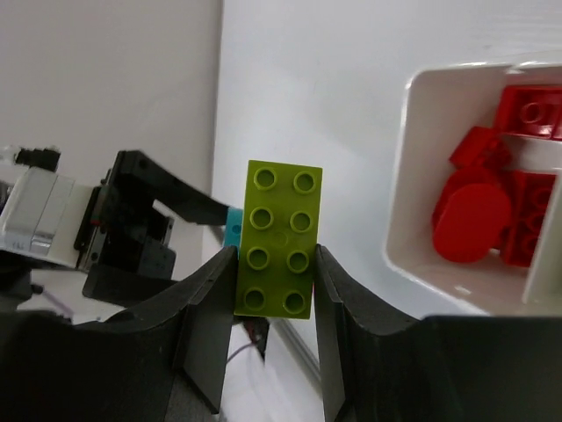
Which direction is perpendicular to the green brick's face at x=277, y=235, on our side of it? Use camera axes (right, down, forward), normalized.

(0.04, -0.13, -0.99)

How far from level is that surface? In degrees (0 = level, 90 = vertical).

64 degrees

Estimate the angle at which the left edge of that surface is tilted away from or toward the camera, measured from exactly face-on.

Toward by 2 degrees

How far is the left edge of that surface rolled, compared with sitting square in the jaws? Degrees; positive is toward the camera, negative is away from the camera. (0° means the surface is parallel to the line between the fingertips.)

4

